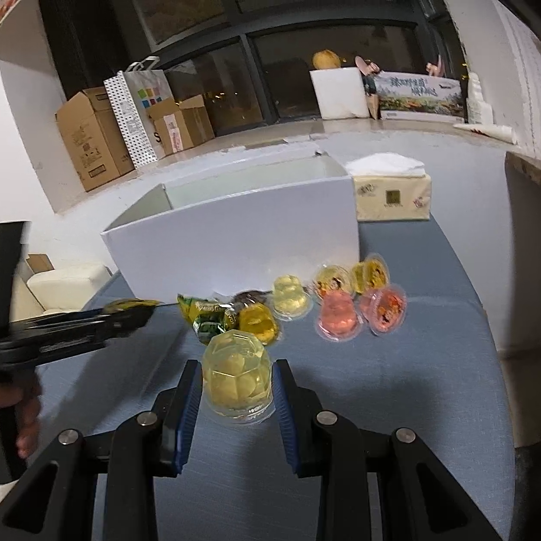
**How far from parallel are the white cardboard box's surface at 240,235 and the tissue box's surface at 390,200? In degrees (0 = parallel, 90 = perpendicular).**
8°

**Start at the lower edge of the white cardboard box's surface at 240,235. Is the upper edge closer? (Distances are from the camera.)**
Yes

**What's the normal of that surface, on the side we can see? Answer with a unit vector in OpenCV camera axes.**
(-0.03, 0.58, -0.82)

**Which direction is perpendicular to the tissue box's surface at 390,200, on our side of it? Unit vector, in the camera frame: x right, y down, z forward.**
(-0.15, 0.59, -0.79)

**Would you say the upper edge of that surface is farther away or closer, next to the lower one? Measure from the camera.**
Closer

